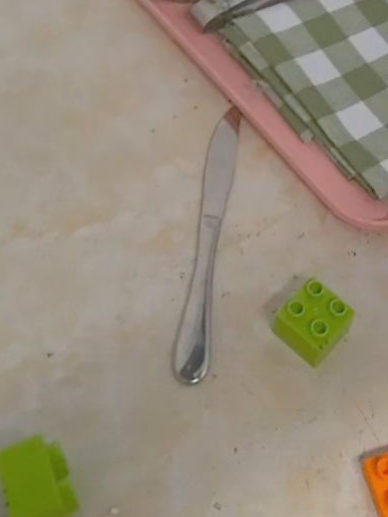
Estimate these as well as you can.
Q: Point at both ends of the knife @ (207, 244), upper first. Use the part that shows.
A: (229, 107) and (185, 384)
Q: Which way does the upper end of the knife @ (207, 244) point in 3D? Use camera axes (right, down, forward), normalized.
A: x=0.14, y=-0.84, z=0.53
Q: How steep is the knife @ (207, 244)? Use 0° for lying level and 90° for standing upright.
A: 0°.
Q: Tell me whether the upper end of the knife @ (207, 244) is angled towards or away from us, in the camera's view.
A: Away.
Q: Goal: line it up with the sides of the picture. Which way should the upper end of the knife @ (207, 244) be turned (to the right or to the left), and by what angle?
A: Turn it 9° left.
